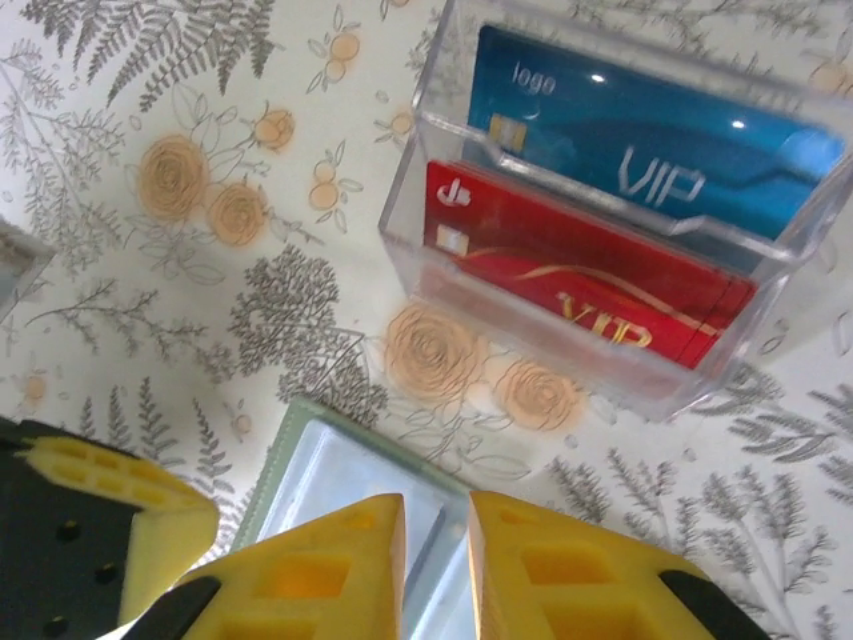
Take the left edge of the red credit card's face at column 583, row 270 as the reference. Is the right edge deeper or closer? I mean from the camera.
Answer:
closer
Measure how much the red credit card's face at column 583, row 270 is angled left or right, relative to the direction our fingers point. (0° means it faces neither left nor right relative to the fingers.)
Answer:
31° left
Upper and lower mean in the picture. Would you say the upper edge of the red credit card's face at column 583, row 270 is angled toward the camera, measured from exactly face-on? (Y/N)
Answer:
Y
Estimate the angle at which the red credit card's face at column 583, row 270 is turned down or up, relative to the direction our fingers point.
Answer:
17° down
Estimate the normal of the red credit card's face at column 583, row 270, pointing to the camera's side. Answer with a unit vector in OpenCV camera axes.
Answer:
(-0.49, 0.59, -0.64)
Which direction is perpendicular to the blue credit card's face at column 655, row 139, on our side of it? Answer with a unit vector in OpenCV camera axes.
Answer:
(-0.52, 0.61, -0.60)
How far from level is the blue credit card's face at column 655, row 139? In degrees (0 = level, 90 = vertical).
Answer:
44°
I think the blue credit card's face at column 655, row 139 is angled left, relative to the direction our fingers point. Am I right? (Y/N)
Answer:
Y
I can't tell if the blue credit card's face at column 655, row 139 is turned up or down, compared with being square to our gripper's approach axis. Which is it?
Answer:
down
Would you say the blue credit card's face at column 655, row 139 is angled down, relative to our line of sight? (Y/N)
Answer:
Y
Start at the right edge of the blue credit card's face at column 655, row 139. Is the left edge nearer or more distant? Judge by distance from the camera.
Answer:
more distant
